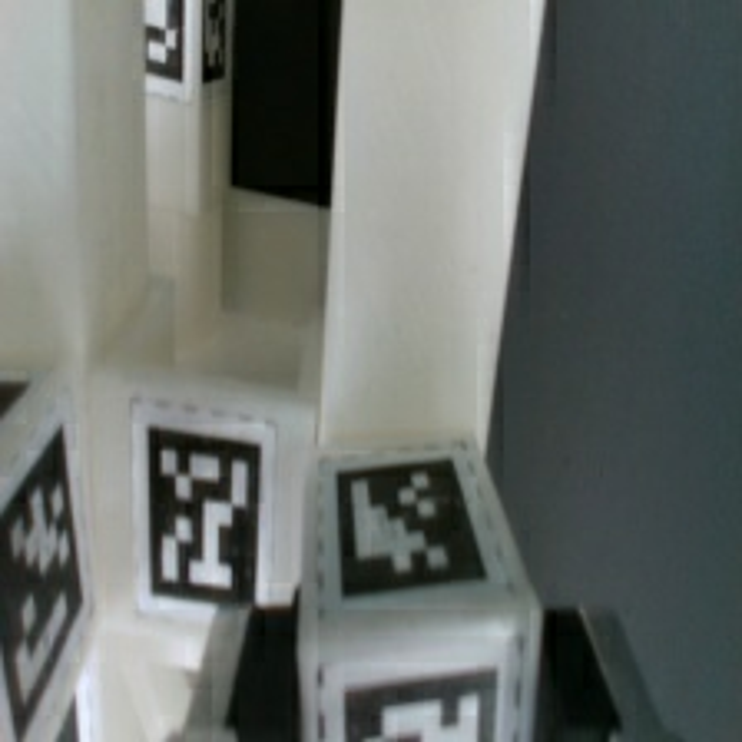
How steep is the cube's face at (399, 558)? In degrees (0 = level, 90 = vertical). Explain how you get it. Normal (right, down, forward): [-0.01, -0.89, -0.45]
Up: [0.01, 0.36, -0.93]
Result: 84°
